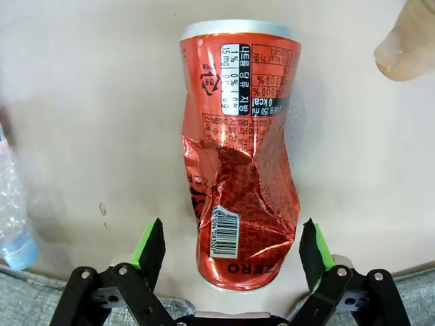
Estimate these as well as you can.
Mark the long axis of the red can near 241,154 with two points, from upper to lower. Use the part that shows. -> 233,19 and 245,289
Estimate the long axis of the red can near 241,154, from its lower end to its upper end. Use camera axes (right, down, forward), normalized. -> x=-0.08, y=-0.92, z=-0.39
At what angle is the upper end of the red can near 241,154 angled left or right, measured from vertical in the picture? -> 2 deg left.
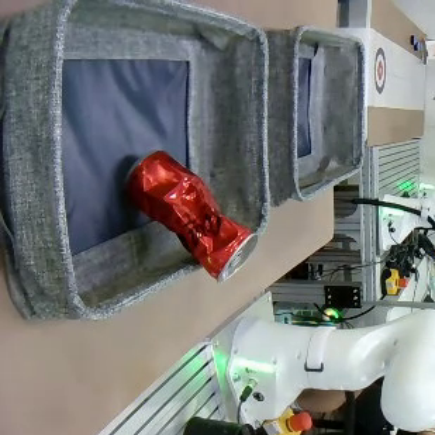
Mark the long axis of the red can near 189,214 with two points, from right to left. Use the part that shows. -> 243,263 and 136,164
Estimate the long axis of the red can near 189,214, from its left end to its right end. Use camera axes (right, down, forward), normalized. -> x=0.72, y=0.64, z=-0.27
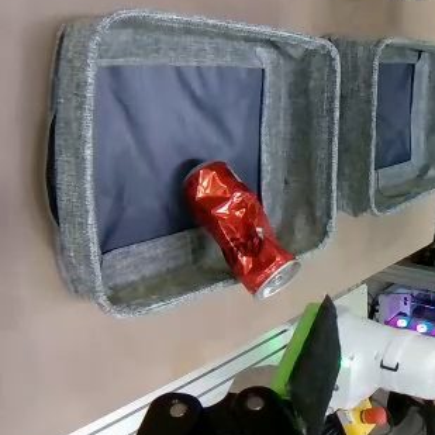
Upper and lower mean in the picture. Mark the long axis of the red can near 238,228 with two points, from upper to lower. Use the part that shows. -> 198,166 and 281,288
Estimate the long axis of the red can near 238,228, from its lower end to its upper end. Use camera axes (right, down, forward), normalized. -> x=-0.52, y=-0.77, z=0.37
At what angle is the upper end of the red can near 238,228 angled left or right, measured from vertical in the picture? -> 34 deg left.
